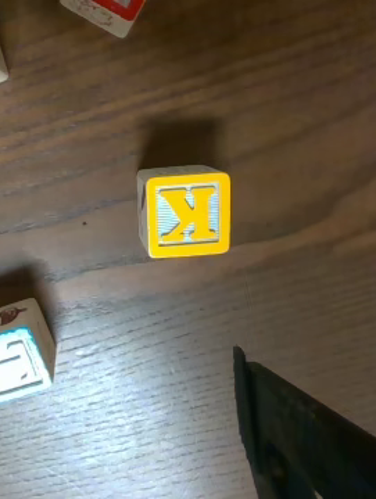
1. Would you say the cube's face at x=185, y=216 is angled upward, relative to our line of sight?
no
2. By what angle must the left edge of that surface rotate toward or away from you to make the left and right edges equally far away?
turn it 12° away from me
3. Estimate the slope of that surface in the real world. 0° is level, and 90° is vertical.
1°
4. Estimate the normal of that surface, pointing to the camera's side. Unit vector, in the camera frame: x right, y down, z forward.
[0.20, 0.27, -0.94]
